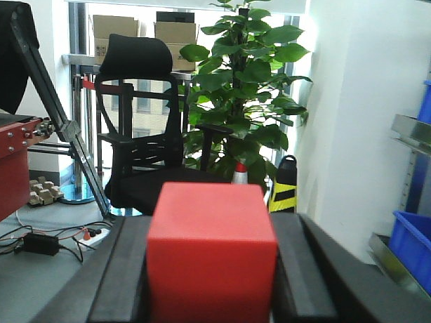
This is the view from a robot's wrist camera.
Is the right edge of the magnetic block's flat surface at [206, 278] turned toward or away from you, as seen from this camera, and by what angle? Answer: 0°.
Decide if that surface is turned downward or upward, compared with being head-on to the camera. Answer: Downward.
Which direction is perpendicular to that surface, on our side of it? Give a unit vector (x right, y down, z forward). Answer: (0.03, 0.31, -0.95)
